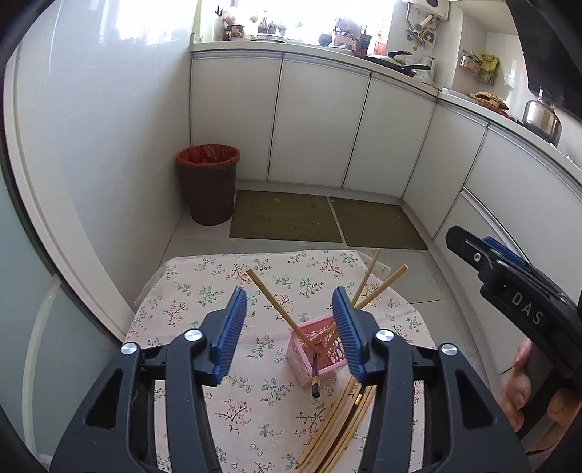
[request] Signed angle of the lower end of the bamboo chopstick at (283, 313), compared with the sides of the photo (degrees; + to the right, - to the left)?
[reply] 40
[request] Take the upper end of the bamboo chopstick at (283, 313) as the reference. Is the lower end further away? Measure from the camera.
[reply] yes
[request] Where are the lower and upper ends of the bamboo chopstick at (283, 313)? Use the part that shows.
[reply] (319, 355) and (248, 269)
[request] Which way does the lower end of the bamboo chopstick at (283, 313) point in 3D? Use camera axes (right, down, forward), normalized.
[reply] x=0.52, y=0.80, z=0.31
